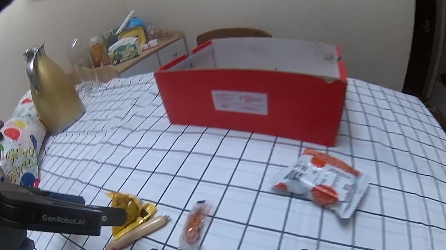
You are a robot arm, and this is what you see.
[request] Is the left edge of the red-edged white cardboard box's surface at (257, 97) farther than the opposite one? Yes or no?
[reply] yes
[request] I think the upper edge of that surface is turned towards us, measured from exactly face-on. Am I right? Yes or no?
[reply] yes
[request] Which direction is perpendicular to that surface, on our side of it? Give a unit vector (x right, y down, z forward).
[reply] x=-0.38, y=0.61, z=-0.70
